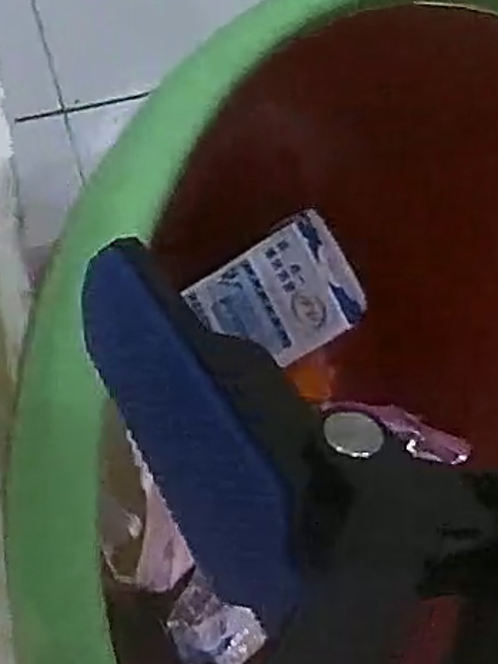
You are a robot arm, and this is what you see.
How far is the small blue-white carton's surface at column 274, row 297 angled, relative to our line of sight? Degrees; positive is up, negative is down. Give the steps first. Normal (right, down, forward): [-0.29, 0.28, -0.92]
Result: -15
